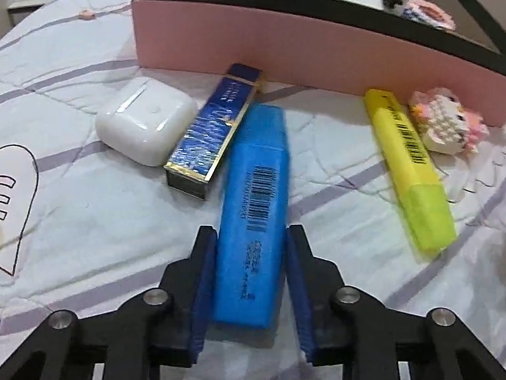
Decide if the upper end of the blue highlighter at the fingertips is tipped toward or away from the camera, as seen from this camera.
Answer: away
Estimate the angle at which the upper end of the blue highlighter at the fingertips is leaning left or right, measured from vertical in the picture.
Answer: right by 6°
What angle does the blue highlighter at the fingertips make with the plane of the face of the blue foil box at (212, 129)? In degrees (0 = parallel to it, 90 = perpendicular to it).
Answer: 0°
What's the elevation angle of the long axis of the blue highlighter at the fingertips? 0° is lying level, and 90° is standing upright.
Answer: 1°
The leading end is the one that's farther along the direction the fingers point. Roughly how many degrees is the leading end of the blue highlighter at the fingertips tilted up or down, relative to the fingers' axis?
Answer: up by 39°
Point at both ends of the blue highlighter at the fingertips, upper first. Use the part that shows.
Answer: (264, 104) and (241, 326)
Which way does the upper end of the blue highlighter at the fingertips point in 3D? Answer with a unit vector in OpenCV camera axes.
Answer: (0.09, -0.87, 0.49)
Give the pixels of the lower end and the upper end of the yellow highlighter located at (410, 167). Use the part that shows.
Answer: (441, 250) and (373, 87)
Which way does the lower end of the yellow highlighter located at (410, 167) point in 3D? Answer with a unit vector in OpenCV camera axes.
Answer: (0.10, 0.86, -0.51)
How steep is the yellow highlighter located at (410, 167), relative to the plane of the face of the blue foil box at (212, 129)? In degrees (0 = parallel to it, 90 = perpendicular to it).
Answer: 3°
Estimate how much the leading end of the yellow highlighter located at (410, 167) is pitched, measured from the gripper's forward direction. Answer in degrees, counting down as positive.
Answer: -37
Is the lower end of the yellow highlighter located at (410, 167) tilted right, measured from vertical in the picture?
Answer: yes
